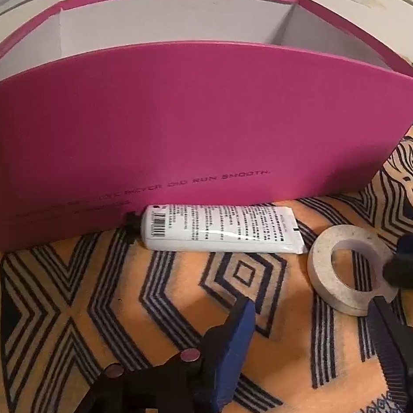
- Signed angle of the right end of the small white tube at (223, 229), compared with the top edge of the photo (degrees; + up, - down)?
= -1
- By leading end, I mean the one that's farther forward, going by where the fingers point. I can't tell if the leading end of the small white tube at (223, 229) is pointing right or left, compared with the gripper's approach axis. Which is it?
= right
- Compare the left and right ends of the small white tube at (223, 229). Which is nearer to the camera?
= the left end
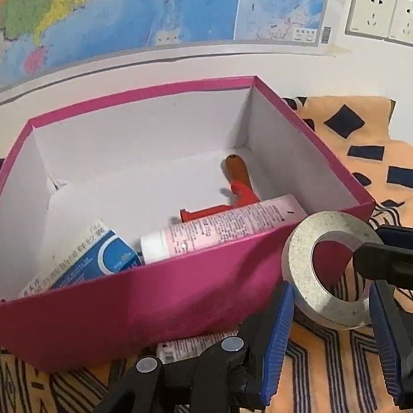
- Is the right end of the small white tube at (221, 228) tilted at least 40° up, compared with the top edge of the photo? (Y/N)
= N
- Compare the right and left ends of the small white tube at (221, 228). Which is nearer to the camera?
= the left end
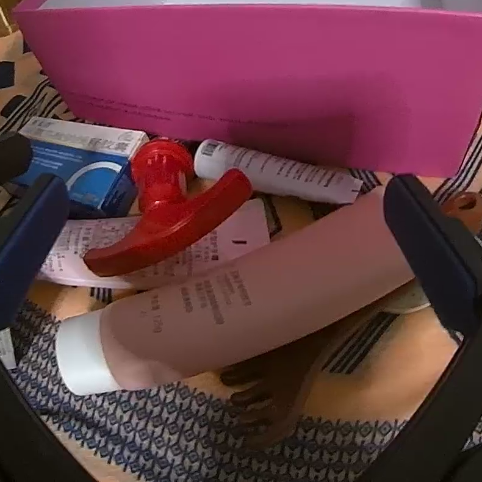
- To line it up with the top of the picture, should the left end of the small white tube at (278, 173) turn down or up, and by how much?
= turn it 15° down
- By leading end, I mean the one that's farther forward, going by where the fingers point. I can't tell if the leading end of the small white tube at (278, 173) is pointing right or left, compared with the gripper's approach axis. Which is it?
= left
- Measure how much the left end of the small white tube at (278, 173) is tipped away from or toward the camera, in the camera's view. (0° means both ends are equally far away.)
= 7° away from the camera
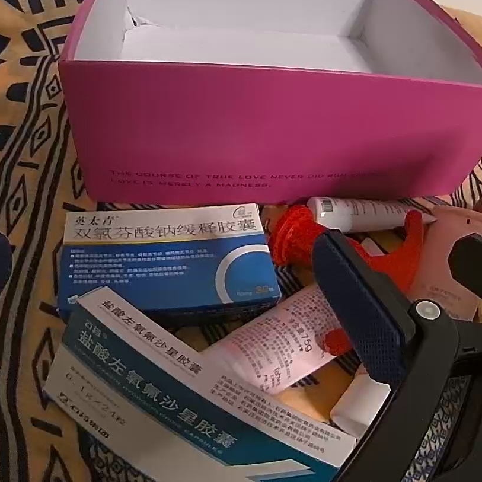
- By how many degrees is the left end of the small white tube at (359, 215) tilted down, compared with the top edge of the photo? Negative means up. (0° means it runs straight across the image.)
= -2
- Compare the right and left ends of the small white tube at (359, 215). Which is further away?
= the right end
